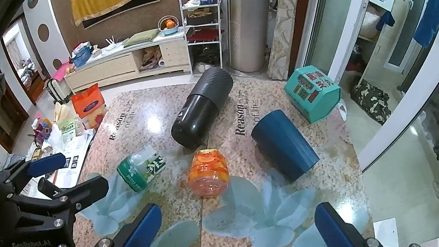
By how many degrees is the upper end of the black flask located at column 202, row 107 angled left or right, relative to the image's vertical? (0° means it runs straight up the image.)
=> Right by 28°
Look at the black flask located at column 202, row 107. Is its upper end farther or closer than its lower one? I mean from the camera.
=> Farther
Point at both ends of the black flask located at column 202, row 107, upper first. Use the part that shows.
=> column 224, row 69 and column 182, row 146
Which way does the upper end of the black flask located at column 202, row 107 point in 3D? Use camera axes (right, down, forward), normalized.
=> x=0.36, y=-0.80, z=0.48
